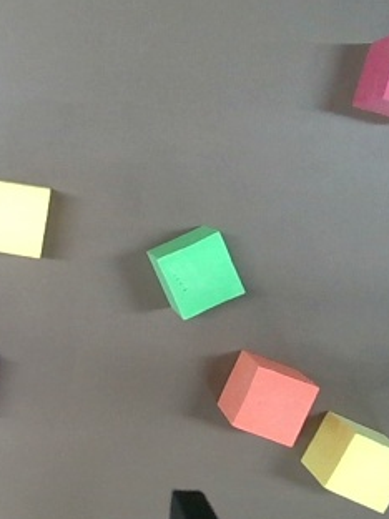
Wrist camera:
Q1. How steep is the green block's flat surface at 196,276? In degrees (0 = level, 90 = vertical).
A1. 0 deg.

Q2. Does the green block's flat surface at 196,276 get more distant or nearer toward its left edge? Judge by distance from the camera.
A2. Nearer.

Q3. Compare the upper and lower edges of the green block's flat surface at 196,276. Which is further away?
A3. Lower.

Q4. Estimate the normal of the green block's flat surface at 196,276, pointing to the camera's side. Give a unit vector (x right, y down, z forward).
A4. x=0.21, y=0.12, z=-0.97

